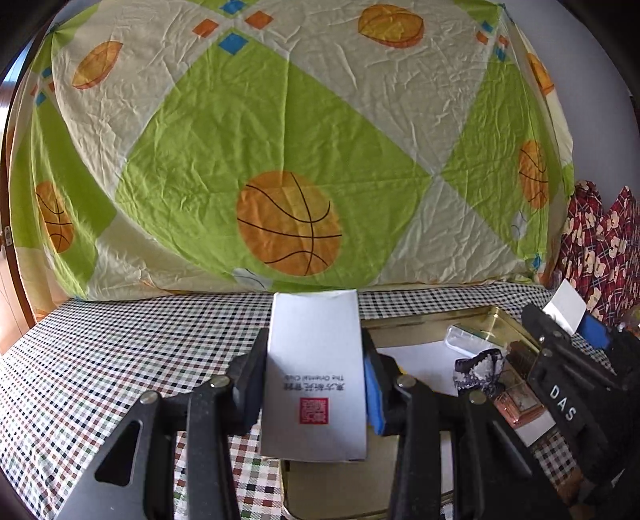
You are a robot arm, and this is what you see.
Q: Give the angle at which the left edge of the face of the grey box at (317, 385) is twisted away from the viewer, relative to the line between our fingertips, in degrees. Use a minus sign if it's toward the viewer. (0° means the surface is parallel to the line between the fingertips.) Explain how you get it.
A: Normal (right, down, forward): (0.02, -0.67, -0.74)
Line between the fingertips: (1.00, 0.01, 0.04)
Result: 1
